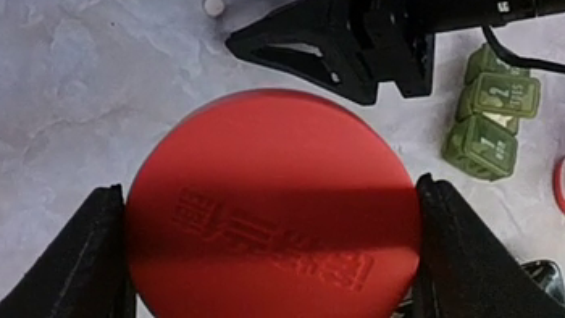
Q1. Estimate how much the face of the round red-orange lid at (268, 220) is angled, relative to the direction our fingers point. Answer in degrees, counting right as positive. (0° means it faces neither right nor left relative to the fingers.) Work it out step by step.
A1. Normal (right, down, forward): [0.03, 0.15, -0.99]
Fingers: [-0.03, -0.75, 0.66]
Result: 0

